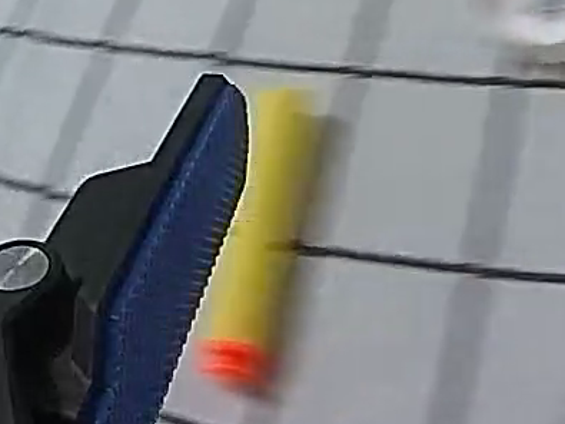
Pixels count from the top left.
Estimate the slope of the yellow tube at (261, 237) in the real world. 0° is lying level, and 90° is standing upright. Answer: 0°.
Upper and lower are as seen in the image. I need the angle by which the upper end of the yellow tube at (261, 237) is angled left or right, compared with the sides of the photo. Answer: 13° right.
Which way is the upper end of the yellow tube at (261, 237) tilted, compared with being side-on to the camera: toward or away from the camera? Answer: Away from the camera.
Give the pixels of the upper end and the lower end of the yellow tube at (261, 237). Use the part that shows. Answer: (297, 88) and (228, 385)
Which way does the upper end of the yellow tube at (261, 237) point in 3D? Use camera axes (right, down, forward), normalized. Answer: (0.22, -0.92, 0.31)
